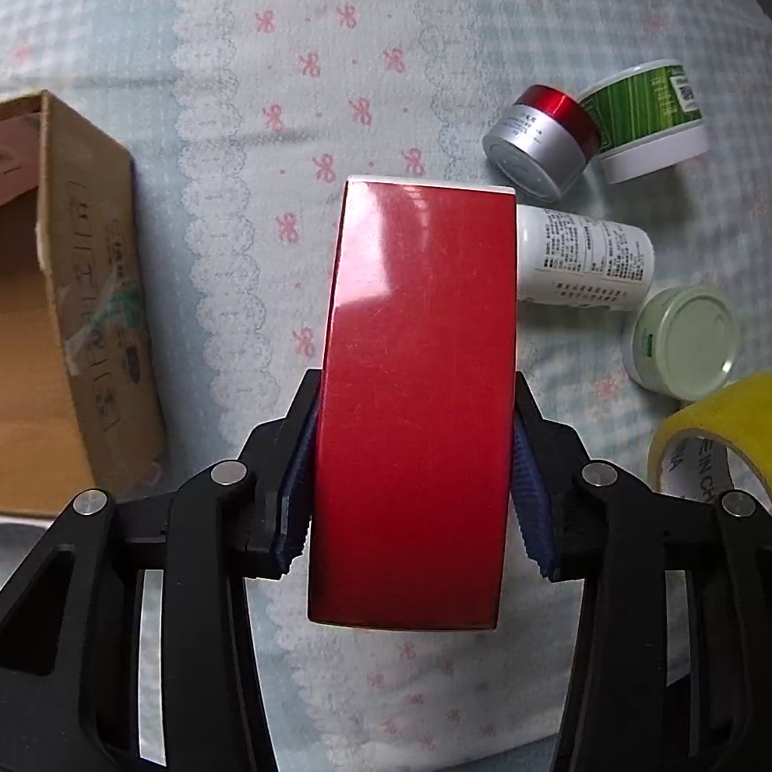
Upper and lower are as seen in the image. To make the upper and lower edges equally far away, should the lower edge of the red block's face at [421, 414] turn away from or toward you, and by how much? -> 0 degrees
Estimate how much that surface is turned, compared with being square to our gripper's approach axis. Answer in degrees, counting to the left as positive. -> -4
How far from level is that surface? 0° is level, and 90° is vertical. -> 18 degrees
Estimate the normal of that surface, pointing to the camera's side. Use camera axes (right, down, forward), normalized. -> x=0.01, y=-0.06, z=-1.00
